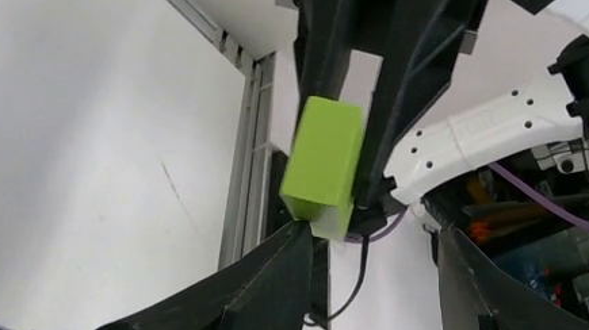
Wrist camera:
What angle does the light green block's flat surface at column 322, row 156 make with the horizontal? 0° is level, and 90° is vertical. 59 degrees.
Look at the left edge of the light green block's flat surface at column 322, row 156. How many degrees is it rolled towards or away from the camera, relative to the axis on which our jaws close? Towards by 7 degrees.
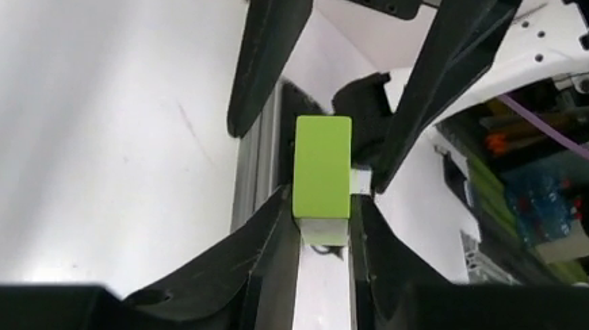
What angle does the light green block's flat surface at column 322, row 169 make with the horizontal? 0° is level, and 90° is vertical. 57 degrees.
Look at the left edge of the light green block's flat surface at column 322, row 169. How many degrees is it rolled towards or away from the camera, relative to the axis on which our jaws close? 0 degrees.
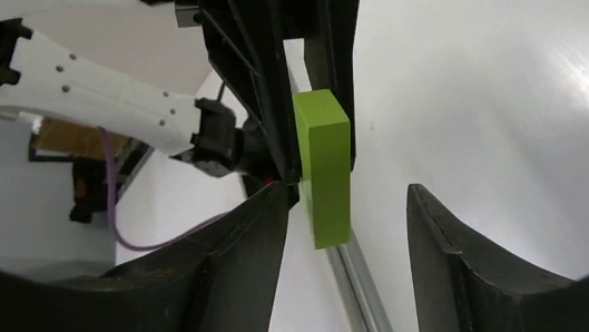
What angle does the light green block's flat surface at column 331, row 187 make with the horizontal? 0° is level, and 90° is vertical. 73 degrees.
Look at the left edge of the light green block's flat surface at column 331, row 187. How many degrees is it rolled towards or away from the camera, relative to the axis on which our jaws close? Towards by 14 degrees.
